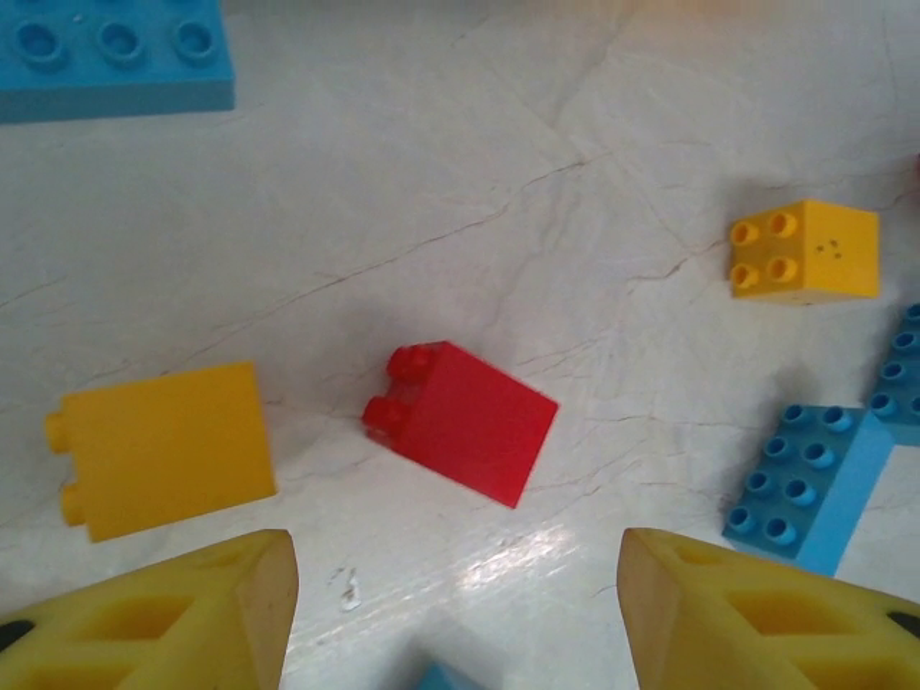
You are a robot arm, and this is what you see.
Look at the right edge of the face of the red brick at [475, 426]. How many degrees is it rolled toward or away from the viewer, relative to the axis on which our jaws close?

away by 20°

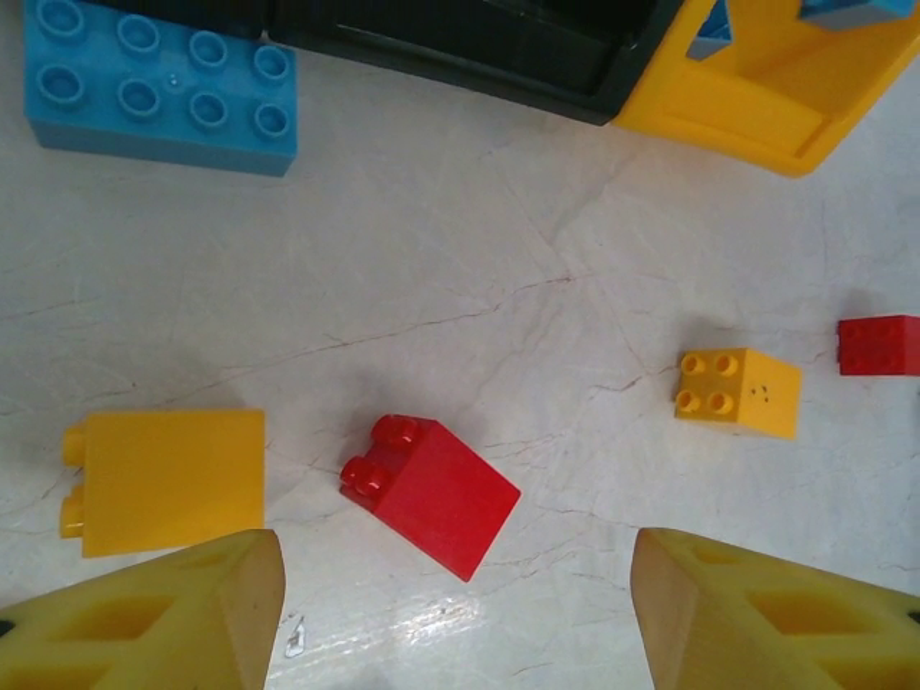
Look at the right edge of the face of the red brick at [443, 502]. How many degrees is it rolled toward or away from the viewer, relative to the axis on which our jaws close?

away by 27°

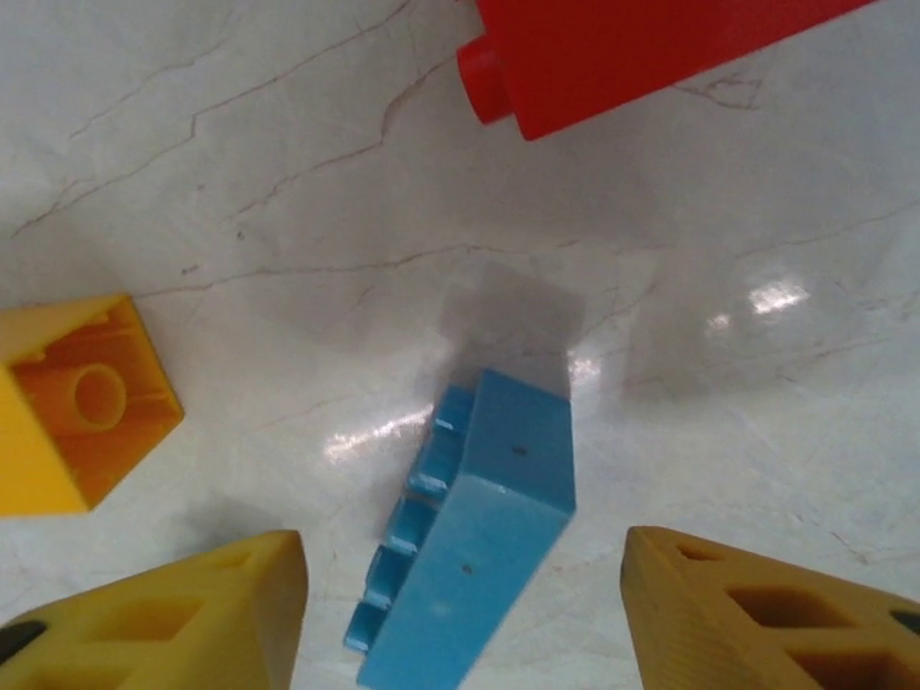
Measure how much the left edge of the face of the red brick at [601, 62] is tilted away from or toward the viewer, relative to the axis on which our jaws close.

away by 9°

